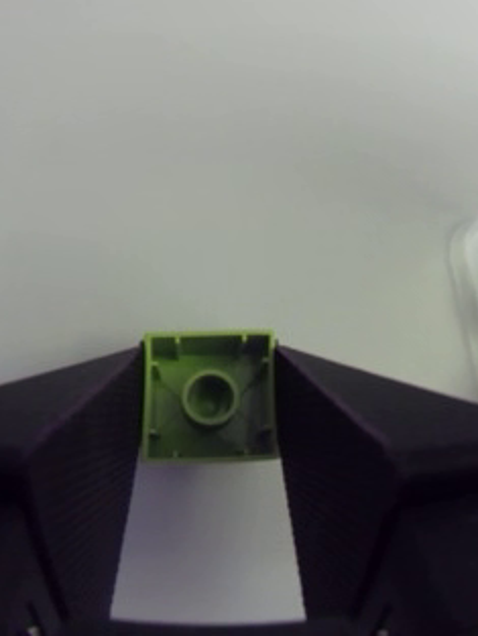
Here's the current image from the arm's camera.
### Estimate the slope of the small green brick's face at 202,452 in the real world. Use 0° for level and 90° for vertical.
9 degrees

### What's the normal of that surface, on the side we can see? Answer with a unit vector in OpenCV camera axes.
x=0.07, y=-0.15, z=-0.99

